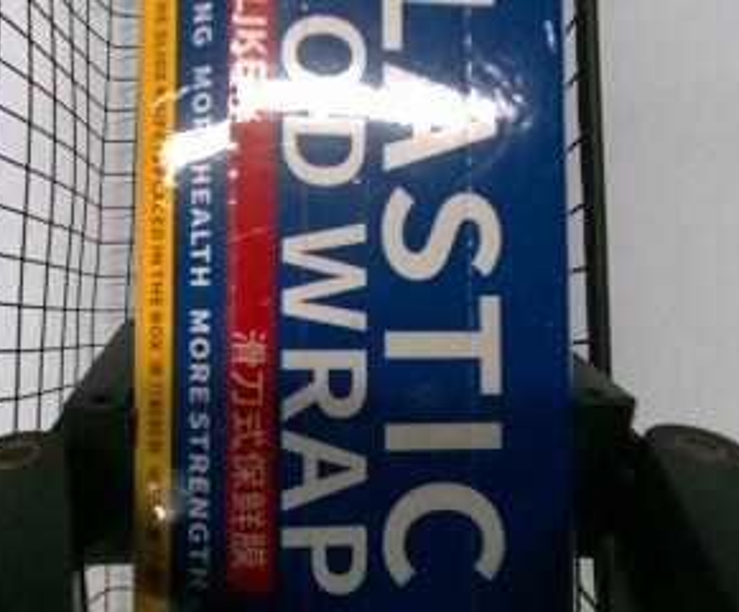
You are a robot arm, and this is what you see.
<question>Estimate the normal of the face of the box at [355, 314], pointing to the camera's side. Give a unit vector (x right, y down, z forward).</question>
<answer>[0.17, 0.00, -0.99]</answer>
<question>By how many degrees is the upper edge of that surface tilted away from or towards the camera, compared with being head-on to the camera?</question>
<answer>towards the camera by 1 degree</answer>
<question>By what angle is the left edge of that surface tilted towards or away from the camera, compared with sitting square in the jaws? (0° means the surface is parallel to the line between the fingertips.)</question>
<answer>0 degrees</answer>
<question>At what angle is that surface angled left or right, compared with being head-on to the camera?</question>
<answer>right by 8 degrees</answer>
